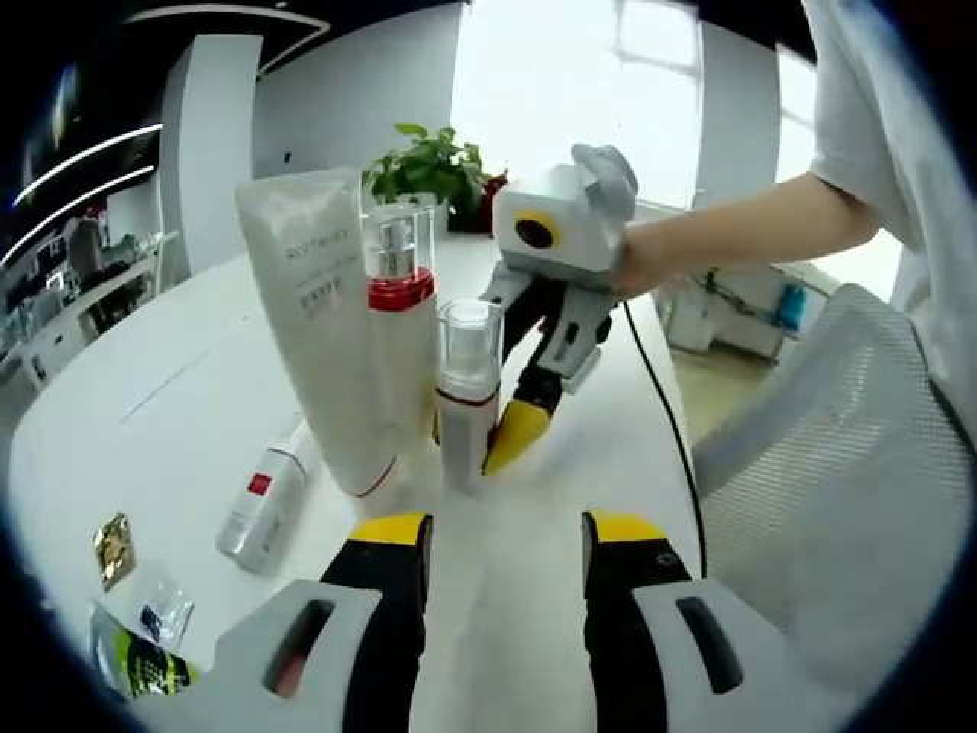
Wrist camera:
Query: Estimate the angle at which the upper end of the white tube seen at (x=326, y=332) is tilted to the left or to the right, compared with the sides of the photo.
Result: 12 deg to the left
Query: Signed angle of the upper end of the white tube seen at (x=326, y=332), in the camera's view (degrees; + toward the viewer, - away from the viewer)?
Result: 29
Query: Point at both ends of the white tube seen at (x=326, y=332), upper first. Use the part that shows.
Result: (x=307, y=169) and (x=373, y=492)
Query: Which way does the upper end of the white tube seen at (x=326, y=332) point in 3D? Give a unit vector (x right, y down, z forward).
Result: [0.02, -0.86, -0.52]
